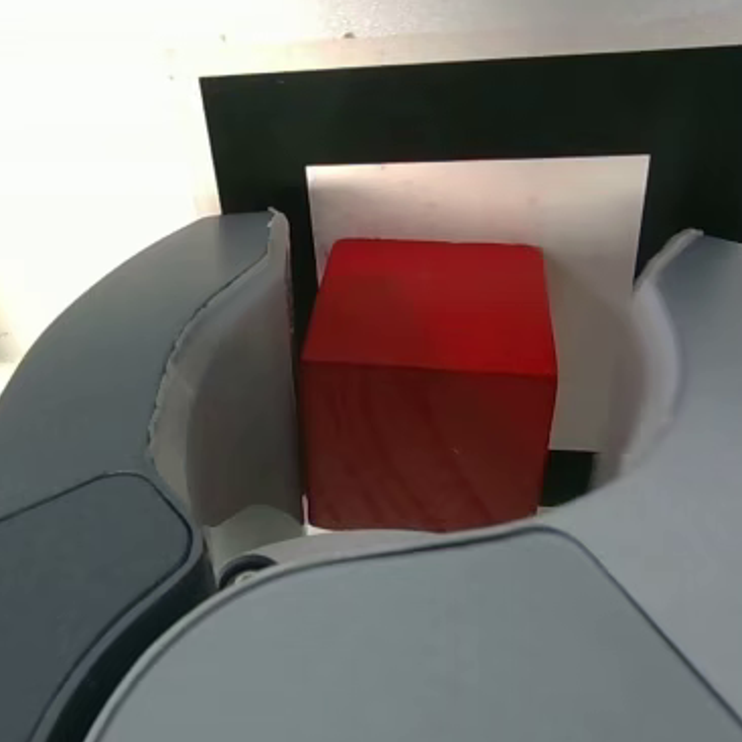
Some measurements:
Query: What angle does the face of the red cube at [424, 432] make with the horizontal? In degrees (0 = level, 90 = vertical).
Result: 8°.
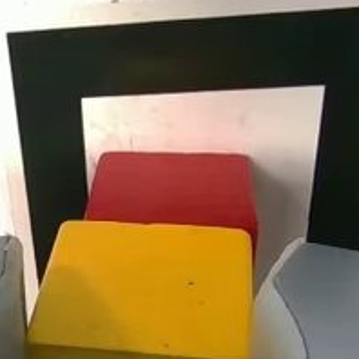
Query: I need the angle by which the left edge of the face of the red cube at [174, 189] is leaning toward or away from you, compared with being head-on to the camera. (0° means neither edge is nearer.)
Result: Toward me by 5°.
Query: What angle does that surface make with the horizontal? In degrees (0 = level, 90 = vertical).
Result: 87°.
